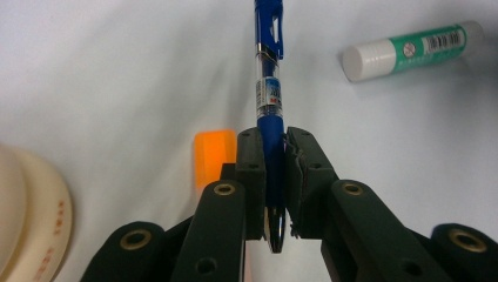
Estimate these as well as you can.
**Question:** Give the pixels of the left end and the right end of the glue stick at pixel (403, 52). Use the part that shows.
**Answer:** (343, 66) and (483, 34)

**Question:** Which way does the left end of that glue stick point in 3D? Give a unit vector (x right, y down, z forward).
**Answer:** (-0.97, 0.24, -0.07)

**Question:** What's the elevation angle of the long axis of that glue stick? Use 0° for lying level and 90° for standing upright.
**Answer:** 2°

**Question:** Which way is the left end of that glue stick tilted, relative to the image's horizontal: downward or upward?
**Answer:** Down

